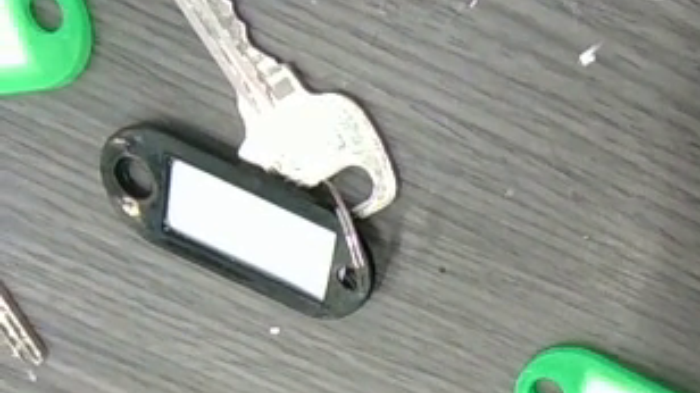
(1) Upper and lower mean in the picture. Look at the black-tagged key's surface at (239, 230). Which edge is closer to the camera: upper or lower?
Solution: Upper
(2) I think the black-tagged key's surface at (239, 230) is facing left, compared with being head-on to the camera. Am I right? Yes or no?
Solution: Yes
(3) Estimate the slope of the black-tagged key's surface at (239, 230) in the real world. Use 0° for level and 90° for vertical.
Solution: 5°
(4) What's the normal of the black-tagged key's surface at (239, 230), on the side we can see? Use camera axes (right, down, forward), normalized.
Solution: x=-0.48, y=0.30, z=-0.83
